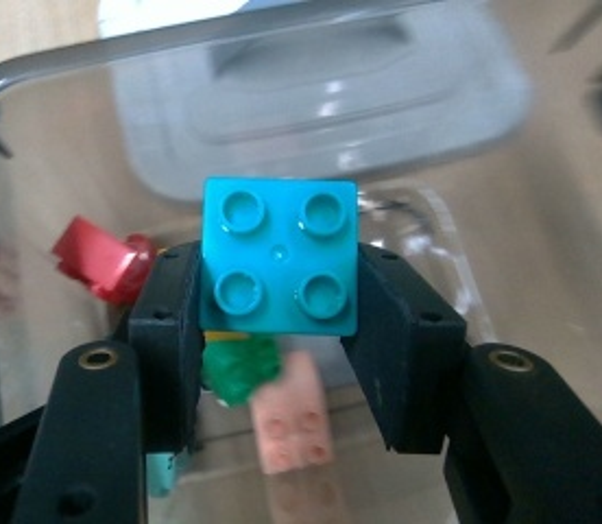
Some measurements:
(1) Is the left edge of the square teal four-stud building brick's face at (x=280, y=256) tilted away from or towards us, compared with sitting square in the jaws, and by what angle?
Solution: Away by 2 degrees.
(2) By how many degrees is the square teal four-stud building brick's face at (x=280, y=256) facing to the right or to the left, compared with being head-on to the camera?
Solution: Right by 4 degrees.
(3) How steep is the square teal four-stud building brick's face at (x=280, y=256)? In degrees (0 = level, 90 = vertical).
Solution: 10 degrees.
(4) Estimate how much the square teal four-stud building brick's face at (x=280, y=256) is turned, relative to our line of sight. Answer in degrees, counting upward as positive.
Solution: 6
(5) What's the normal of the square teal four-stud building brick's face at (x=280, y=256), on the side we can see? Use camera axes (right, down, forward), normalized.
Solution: (0.11, -0.09, -0.99)
